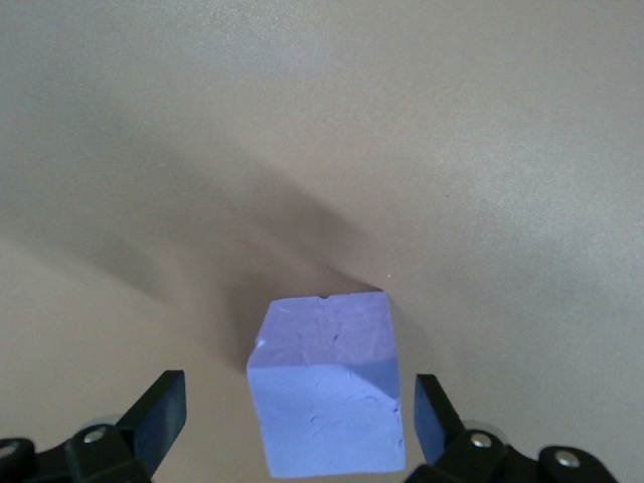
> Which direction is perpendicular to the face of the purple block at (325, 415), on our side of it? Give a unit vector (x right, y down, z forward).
(-0.04, 0.31, -0.95)
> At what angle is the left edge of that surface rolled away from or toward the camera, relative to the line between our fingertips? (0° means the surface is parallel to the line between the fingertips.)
away by 2 deg
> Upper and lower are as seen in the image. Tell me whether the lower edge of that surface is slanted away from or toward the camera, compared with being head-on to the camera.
away
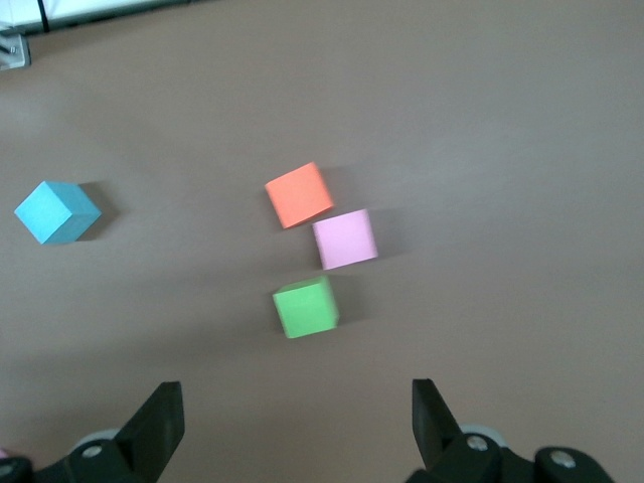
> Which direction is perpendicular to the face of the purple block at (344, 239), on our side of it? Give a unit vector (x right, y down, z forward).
(-0.13, 0.06, -0.99)
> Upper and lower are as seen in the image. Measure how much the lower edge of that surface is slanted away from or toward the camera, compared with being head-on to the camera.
away by 3 deg
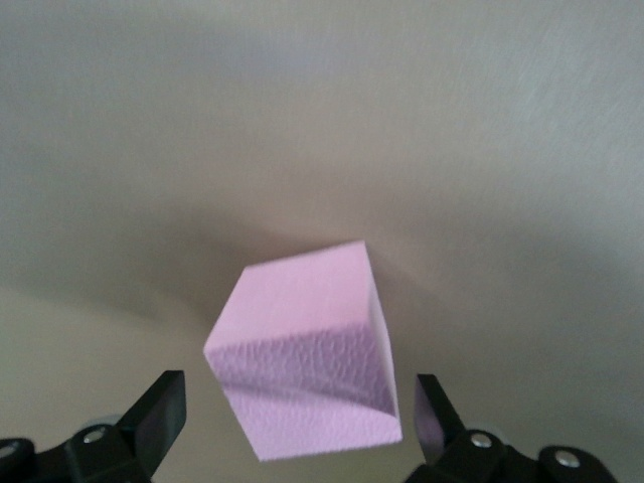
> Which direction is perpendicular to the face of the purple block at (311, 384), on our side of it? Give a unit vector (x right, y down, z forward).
(-0.04, 0.43, -0.90)
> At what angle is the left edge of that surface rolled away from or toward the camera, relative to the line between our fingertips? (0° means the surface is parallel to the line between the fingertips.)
away by 2 deg
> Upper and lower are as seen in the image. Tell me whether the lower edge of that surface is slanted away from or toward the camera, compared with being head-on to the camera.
away
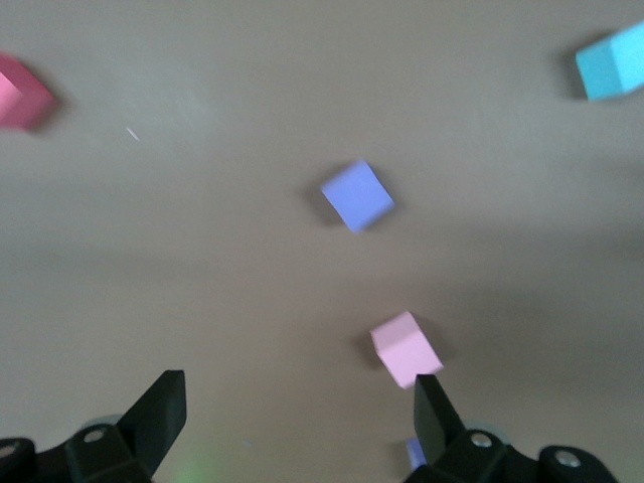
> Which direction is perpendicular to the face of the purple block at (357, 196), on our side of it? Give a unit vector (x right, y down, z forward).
(0.03, 0.19, -0.98)
